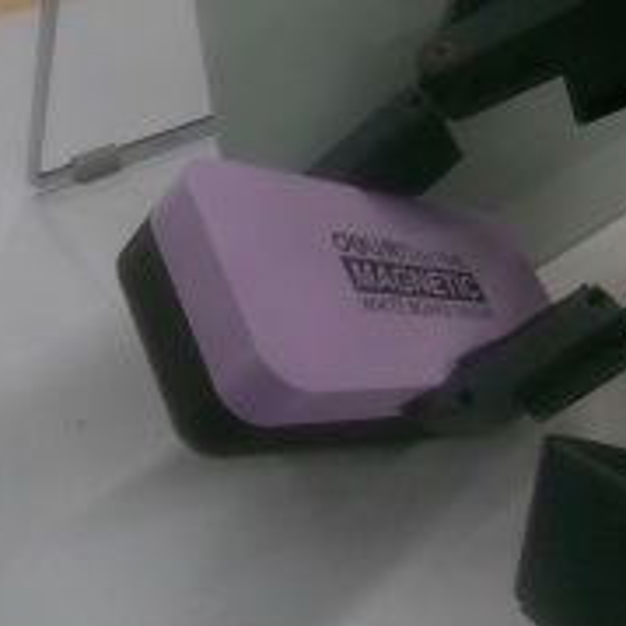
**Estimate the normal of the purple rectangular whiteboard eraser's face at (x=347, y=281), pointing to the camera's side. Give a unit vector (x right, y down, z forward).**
[0.66, -0.53, -0.53]

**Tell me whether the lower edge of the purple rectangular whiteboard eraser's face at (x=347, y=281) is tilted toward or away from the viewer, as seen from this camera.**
Toward.

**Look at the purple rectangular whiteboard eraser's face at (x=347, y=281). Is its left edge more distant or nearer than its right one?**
Nearer.

